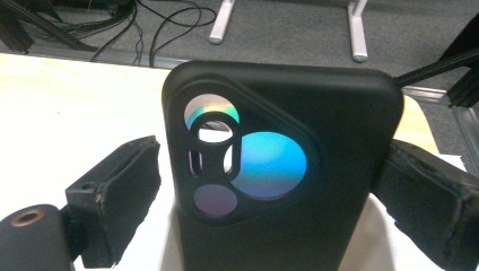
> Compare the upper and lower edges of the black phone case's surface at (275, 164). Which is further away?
Lower.
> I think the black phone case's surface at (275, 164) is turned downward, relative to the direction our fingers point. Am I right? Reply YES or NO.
YES
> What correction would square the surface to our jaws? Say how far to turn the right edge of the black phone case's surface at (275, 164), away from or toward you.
Turn it 1° away from me.
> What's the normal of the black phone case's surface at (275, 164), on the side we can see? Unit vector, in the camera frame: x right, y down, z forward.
[-0.01, 0.46, -0.89]
